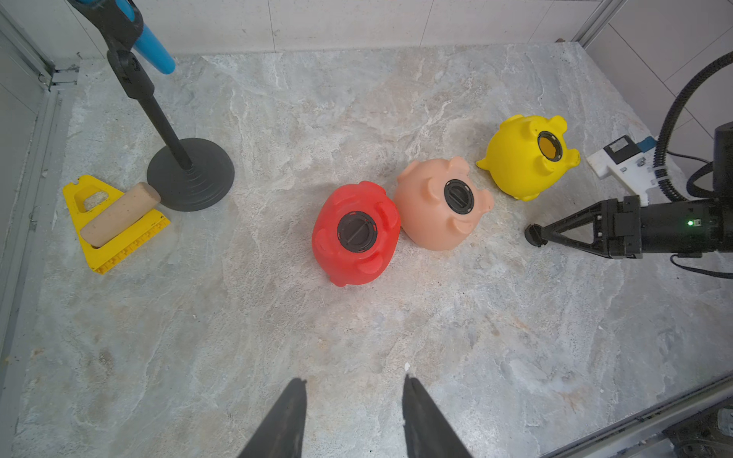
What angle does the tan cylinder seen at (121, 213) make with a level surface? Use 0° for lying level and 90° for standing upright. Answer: 14°.
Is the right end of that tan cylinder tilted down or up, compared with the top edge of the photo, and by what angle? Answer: 39° up.
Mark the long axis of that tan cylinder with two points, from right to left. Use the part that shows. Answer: (152, 187) and (86, 242)
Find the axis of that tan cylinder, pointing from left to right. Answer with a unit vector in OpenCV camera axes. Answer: [0.74, -0.65, 0.18]
